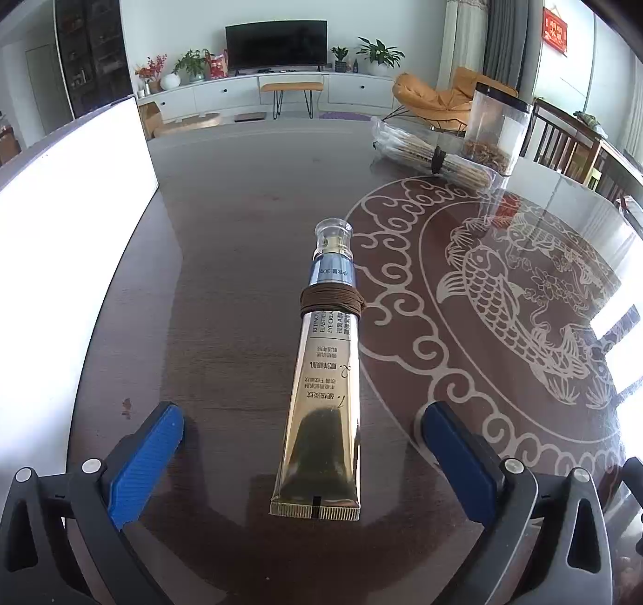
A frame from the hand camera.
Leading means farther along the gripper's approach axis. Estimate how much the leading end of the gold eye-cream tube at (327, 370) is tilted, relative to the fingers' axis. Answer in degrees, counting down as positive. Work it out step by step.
Ends: upper (335, 218); lower (313, 520)
Axis, lower to upper (right, down, forward): x=0.07, y=-0.83, z=0.55
Fingers: x=-0.08, y=-0.20, z=0.98
Result: -46

